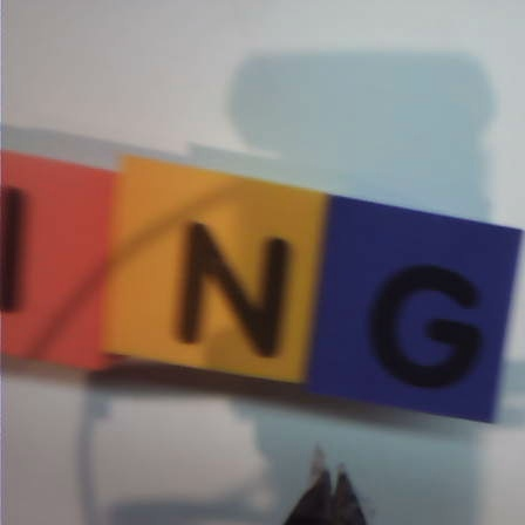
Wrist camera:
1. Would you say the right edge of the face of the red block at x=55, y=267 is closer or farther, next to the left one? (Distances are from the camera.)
Closer.
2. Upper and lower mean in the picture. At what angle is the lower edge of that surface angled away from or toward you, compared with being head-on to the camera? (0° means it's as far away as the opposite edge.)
Away from me by 6°.
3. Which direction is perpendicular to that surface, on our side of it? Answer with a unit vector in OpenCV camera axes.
(-0.20, 0.08, -0.98)
